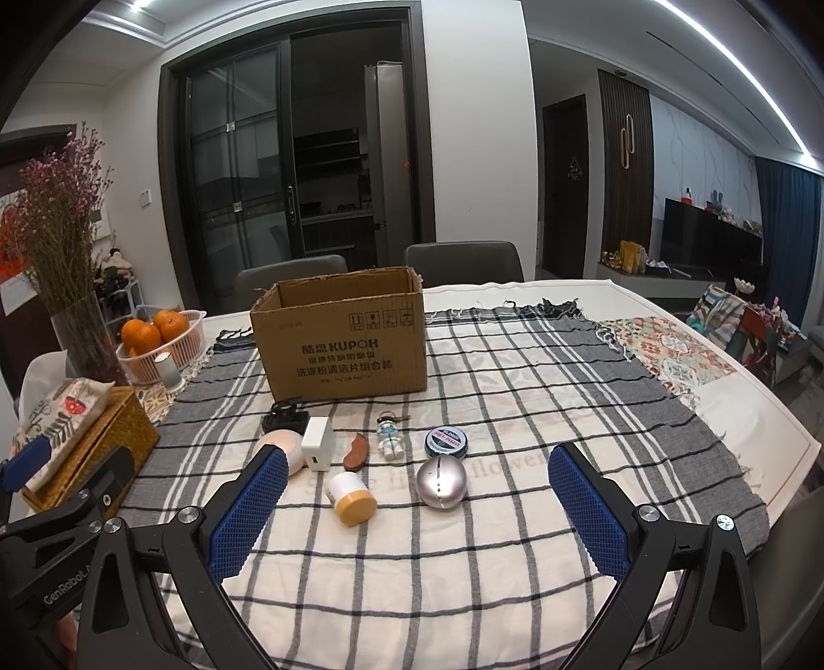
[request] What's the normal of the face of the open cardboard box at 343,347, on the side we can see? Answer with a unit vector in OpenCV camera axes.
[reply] (0.10, 0.45, -0.89)
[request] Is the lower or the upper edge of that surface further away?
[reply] Lower.
